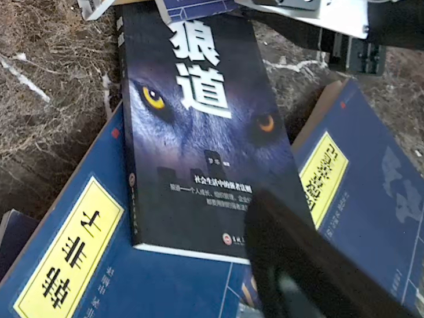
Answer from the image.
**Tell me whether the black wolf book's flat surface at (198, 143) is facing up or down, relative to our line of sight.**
up

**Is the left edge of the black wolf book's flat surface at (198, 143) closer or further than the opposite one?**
closer

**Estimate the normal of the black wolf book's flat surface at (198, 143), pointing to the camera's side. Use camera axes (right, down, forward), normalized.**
[0.56, -0.38, -0.73]

